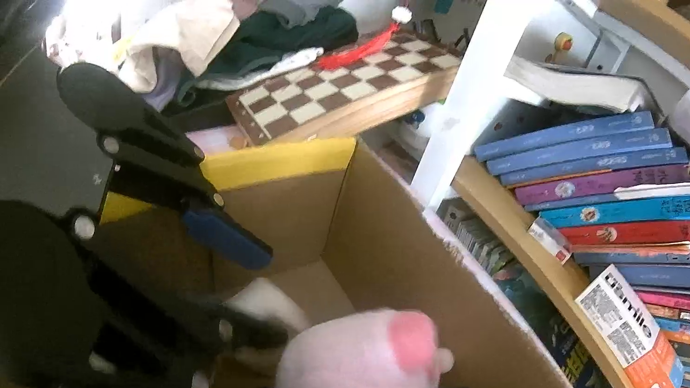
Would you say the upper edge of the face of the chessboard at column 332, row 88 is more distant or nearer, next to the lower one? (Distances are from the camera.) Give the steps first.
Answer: Normal (right, down, forward): x=-0.17, y=-0.65, z=-0.74
Result: more distant
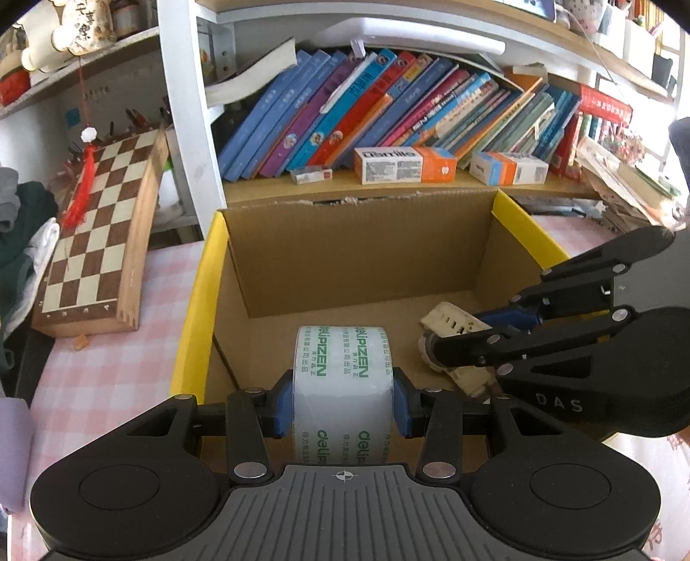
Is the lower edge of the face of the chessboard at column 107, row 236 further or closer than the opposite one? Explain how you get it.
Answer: Normal (right, down, forward): x=0.06, y=-0.41, z=-0.91
Result: closer
